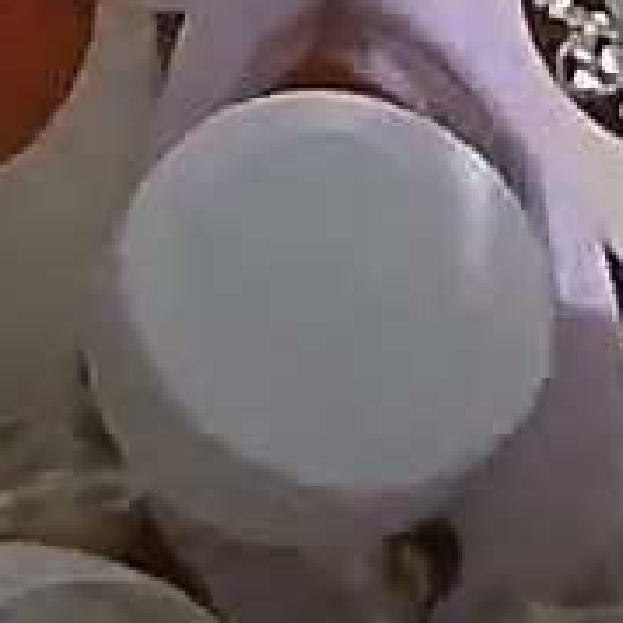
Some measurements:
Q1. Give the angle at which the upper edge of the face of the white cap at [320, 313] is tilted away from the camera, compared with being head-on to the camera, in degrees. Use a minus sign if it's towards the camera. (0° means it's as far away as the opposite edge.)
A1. 19

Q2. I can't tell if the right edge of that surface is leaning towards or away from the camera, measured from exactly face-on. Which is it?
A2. away

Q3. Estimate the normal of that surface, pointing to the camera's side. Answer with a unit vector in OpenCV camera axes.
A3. [0.13, -0.33, -0.93]

